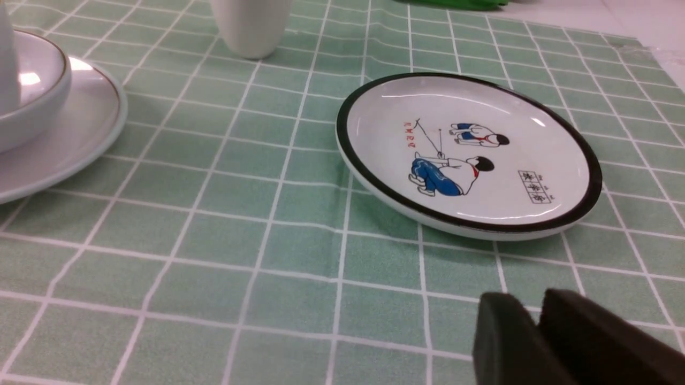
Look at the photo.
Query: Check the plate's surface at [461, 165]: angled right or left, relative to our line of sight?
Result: Right
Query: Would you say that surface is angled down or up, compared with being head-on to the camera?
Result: Up
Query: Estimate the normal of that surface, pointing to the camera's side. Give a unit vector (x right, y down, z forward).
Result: (0.11, -0.72, -0.69)
